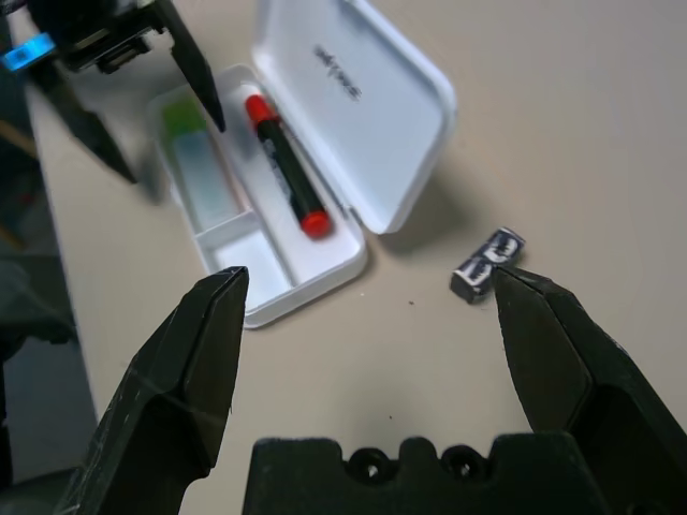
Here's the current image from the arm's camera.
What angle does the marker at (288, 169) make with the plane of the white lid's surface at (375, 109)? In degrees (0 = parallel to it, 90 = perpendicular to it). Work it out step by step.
Ends: upper (252, 95); lower (321, 237)
Axis, lower to upper (right, down, forward): [-0.40, -0.78, 0.48]
Other normal: [-0.86, 0.13, -0.49]
Result: 0 degrees.
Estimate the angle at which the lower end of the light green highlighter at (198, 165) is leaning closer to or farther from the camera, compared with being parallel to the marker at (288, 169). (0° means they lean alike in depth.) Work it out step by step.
Ends: lower (219, 226); upper (175, 99)
Axis, upper to lower (right, down, forward): [0.40, 0.81, -0.43]
Other ends: lower (321, 237); upper (252, 95)
Other axis, upper to lower: [0.40, 0.78, -0.48]
Result: 4 degrees farther from the camera.
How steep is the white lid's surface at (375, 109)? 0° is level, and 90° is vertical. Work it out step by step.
Normal (right, down, forward): [-0.86, 0.13, -0.49]
Up: [-0.09, -0.49, -0.86]
Result: 64 degrees.
